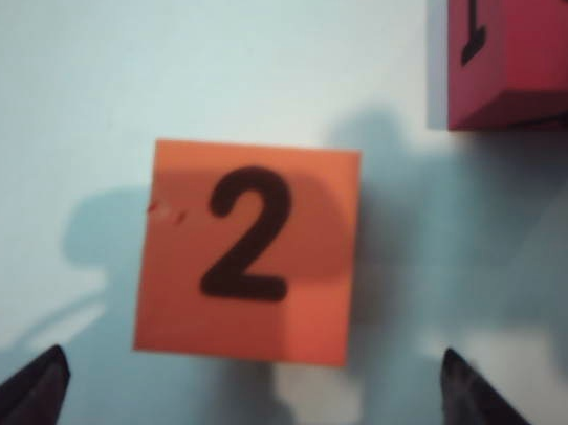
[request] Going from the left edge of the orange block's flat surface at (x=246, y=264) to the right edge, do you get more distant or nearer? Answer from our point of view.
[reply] nearer
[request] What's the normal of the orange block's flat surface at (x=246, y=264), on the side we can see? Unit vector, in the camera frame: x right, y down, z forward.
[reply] (-0.08, -0.03, -1.00)
